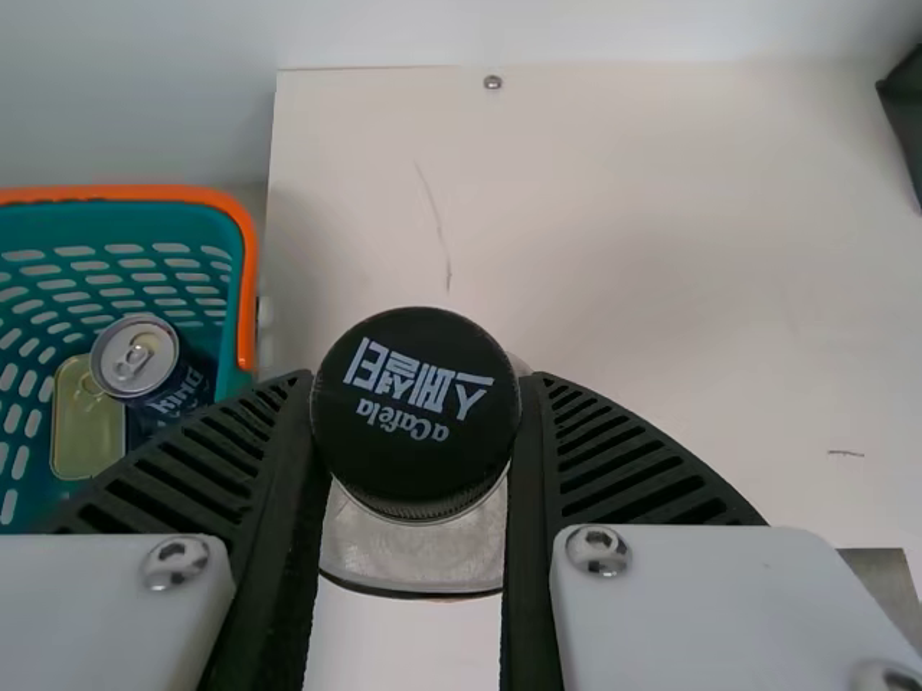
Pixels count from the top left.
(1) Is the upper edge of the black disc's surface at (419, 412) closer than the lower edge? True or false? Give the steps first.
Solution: Normal (right, down, forward): x=0.00, y=-0.40, z=-0.92
Result: false
